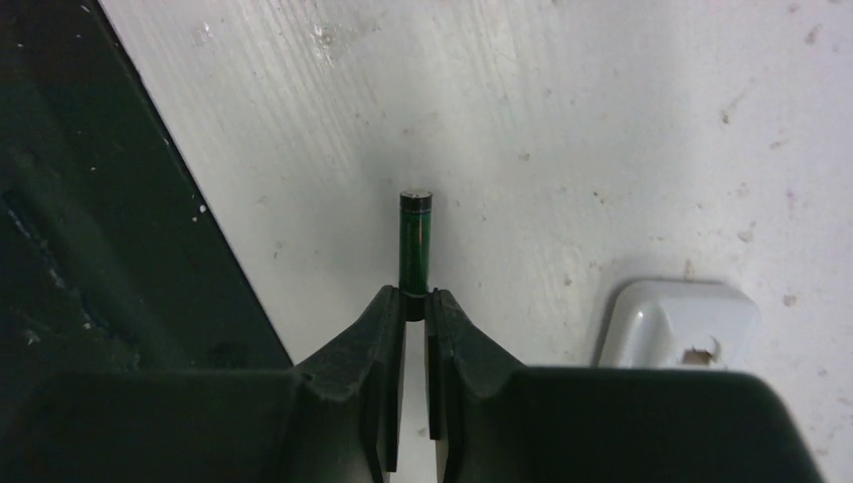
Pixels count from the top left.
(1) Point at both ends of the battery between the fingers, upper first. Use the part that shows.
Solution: x=414, y=189 and x=414, y=320
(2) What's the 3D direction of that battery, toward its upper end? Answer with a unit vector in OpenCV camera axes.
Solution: x=0.01, y=-0.94, z=-0.35
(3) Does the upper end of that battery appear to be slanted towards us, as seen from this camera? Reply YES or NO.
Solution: YES
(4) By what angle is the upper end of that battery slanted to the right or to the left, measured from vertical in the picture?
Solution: 0°
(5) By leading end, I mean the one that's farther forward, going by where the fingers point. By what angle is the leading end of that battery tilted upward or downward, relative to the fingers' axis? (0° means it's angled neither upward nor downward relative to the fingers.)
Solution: Up by 60°
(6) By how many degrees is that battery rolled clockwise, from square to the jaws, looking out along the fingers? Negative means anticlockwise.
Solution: 0
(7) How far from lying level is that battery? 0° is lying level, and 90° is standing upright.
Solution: 2°
